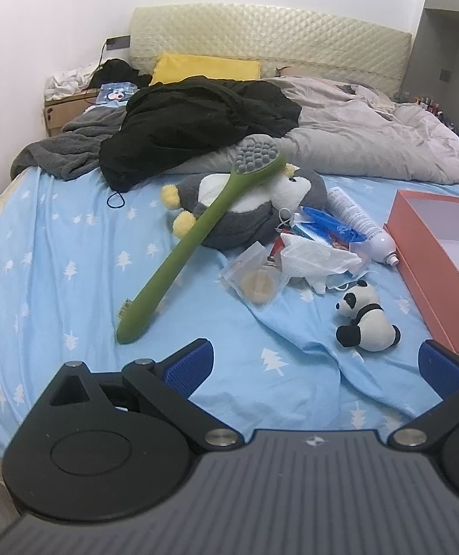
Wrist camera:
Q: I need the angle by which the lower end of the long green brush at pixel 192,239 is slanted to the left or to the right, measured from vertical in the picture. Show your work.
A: Ends: lower 119,343; upper 275,143
Result: Left by 38 degrees.
